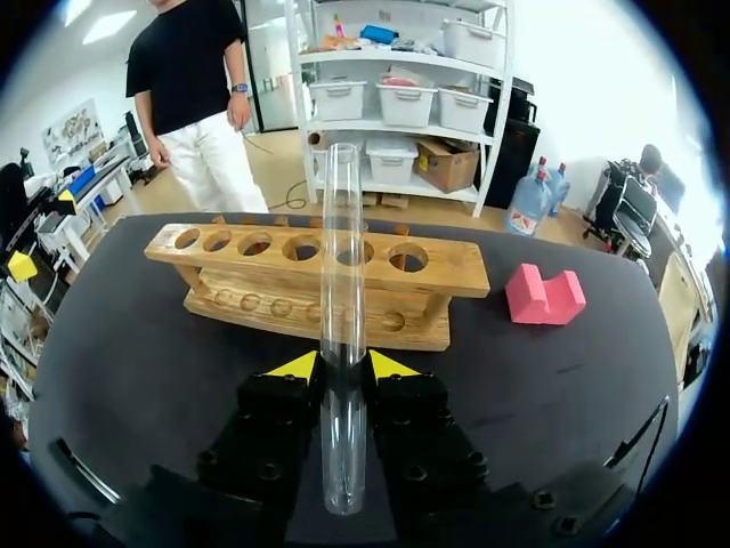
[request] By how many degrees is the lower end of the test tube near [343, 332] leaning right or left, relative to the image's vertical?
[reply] 0 degrees
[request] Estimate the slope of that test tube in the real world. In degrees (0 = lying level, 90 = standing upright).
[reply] 24 degrees
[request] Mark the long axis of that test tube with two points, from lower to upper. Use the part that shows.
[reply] [344, 515] and [345, 144]
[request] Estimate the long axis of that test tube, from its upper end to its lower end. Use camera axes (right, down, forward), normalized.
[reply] [0.02, 0.97, -0.25]
